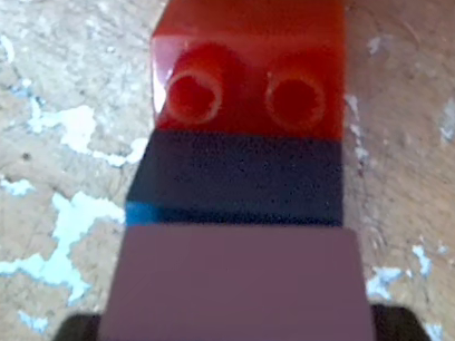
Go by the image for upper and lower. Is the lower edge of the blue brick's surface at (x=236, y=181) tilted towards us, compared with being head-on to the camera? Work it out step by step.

Normal (right, down, forward): [0.01, -0.80, -0.59]
Result: Yes

